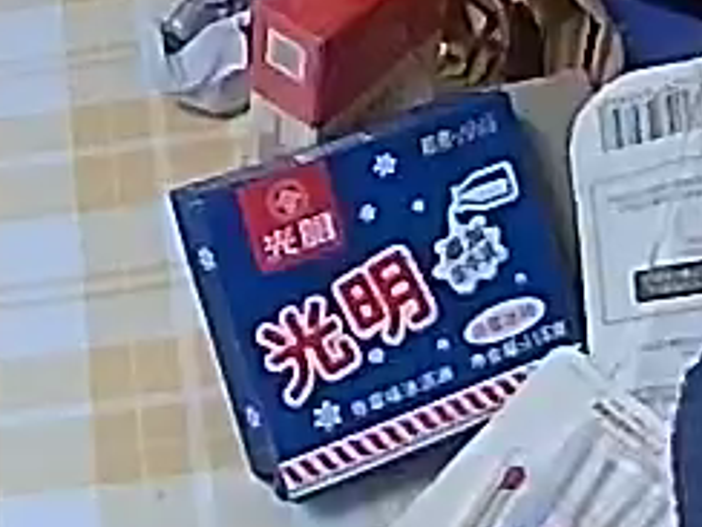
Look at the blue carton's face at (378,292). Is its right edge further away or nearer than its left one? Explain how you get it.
Normal (right, down, forward): x=0.27, y=0.10, z=-0.96
Result: Further away

